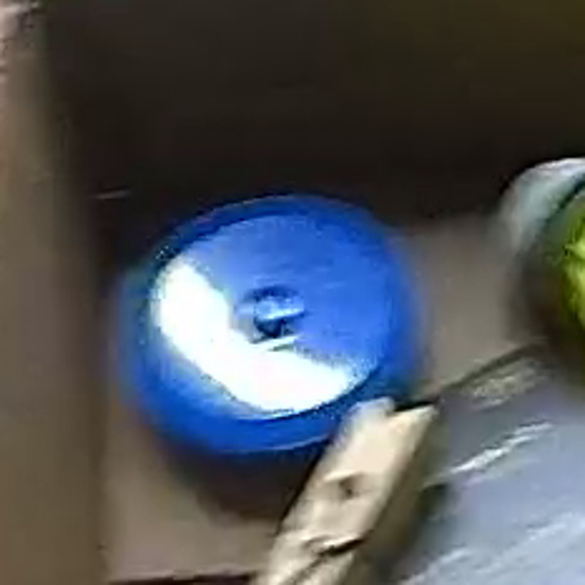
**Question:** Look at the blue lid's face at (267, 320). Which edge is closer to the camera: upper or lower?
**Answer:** Lower.

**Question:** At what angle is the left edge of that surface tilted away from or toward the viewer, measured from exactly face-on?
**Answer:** Away by 5°.

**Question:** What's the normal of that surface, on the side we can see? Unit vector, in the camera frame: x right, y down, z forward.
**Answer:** x=-0.07, y=-0.49, z=-0.87

